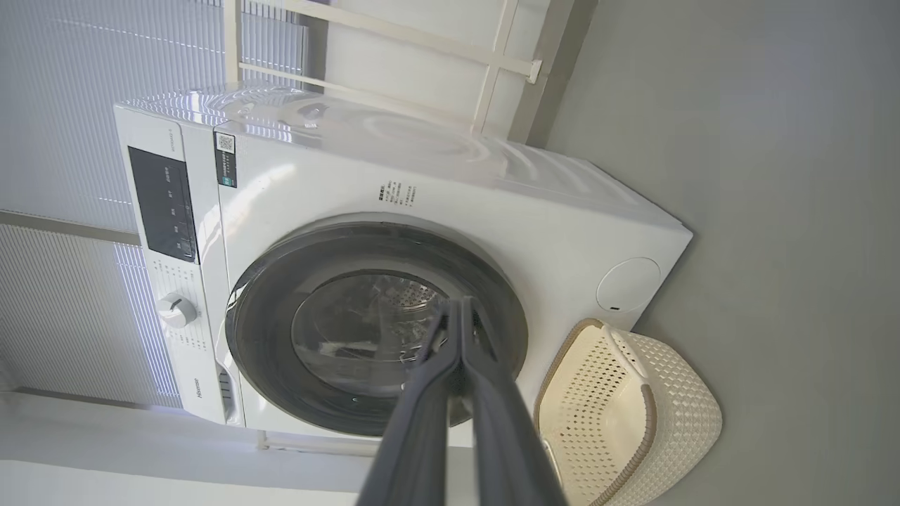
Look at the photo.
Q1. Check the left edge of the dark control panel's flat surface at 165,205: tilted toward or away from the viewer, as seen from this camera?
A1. Away

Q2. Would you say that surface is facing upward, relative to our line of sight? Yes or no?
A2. No

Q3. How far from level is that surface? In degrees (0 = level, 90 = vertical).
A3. 80°

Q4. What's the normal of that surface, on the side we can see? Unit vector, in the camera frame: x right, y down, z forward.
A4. x=-0.10, y=0.45, z=-0.89

